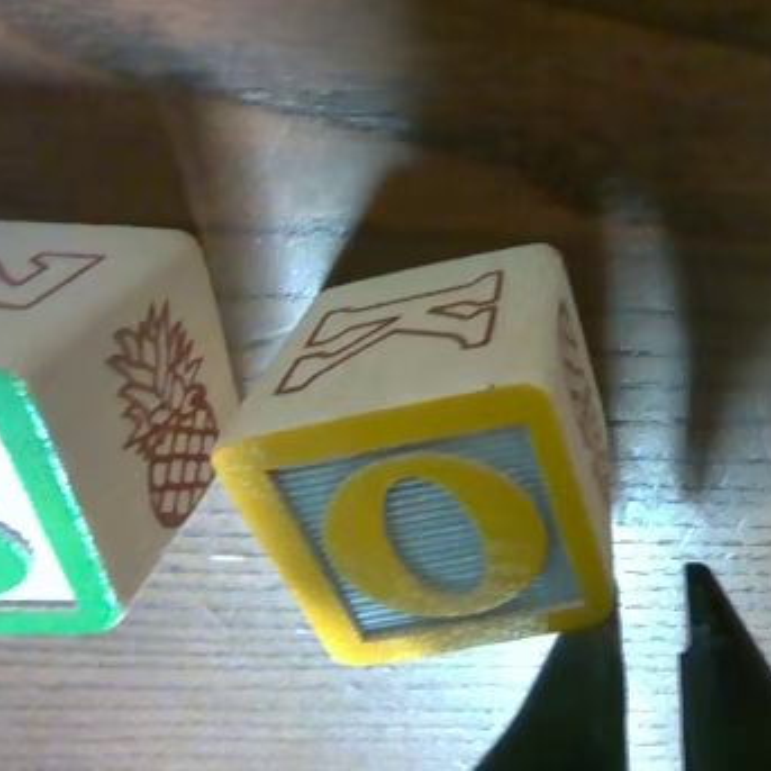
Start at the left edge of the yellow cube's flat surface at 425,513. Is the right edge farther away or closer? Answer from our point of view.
Closer

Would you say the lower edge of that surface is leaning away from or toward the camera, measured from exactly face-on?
Away

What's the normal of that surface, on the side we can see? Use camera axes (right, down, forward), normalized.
[-0.22, 0.48, -0.85]

